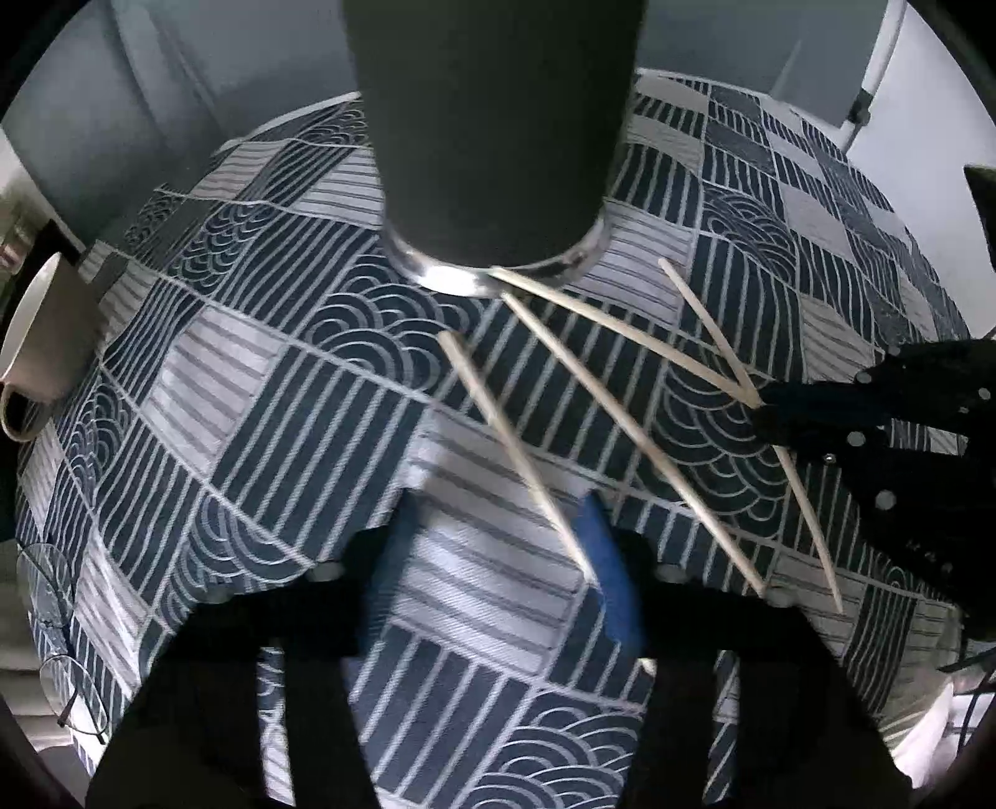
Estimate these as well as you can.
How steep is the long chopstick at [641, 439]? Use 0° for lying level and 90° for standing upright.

1 degree

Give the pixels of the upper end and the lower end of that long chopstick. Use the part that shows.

[502, 293] and [764, 592]

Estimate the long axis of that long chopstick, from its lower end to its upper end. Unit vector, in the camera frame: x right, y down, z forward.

x=-0.63, y=-0.73, z=0.28

